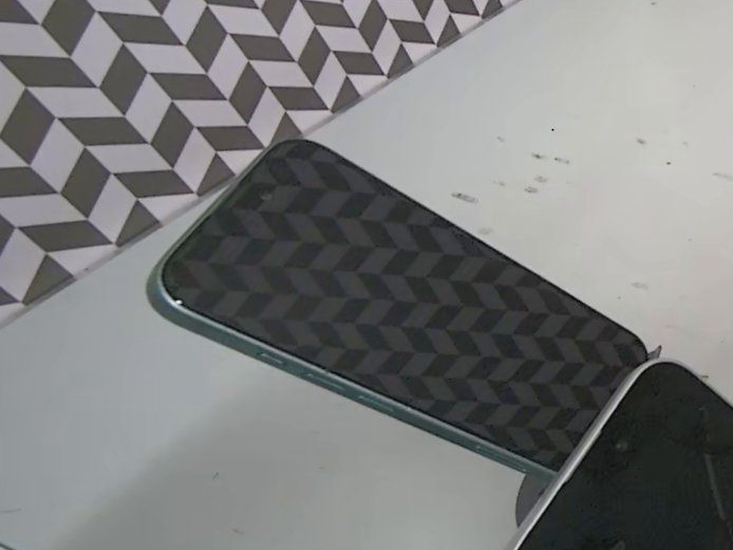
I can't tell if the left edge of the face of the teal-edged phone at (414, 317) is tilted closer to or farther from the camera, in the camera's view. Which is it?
closer to the camera
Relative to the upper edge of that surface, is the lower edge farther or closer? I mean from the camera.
closer
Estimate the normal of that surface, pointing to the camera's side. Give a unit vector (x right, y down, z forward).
[0.42, -0.39, -0.82]
